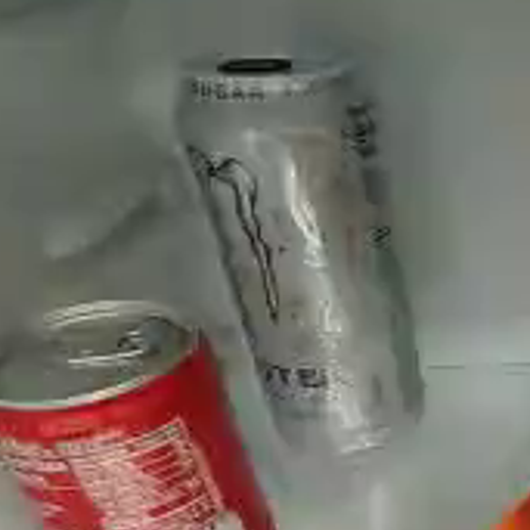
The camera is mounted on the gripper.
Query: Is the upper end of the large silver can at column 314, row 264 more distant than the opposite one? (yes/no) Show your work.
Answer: Ends: upper column 261, row 55; lower column 362, row 449
Axis, lower to upper (right, down, forward): x=-0.21, y=-0.89, z=-0.41
Result: No.
